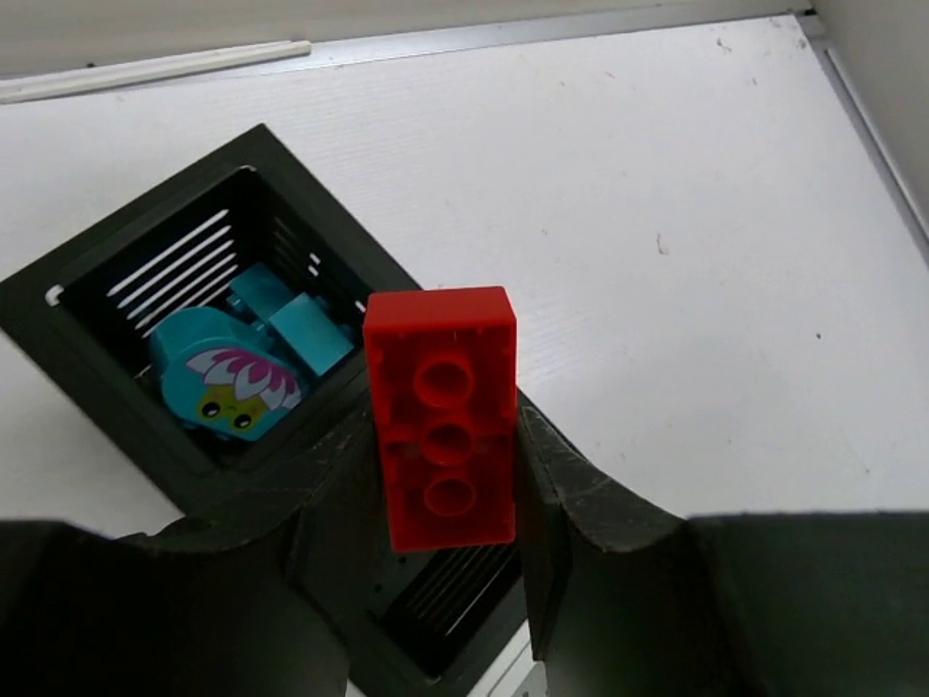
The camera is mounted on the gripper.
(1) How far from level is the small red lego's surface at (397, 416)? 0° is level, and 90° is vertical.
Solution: 42°.
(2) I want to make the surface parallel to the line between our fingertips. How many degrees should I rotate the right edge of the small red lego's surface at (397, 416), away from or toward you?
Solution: Turn it toward me by 3°.
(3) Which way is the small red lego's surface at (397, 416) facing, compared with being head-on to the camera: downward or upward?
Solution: Down.
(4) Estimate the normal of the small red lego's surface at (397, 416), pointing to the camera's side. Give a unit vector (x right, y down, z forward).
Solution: [0.05, 0.42, -0.91]
